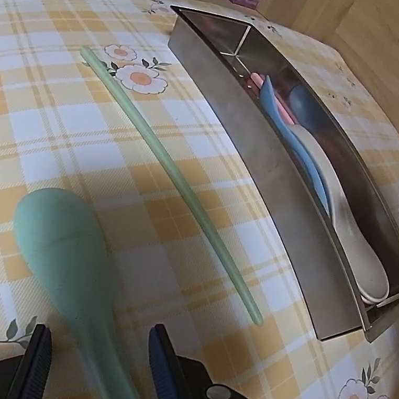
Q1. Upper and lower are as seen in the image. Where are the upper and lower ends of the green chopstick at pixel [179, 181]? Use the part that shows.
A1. [83, 49] and [260, 324]

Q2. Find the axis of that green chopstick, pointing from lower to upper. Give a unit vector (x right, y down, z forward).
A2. (-0.51, -0.81, 0.28)

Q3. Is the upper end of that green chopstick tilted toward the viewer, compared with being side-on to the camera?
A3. No

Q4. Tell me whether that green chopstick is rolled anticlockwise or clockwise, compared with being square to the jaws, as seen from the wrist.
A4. Anticlockwise

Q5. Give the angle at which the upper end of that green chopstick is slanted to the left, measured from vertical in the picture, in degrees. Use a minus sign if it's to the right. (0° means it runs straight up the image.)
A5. 33

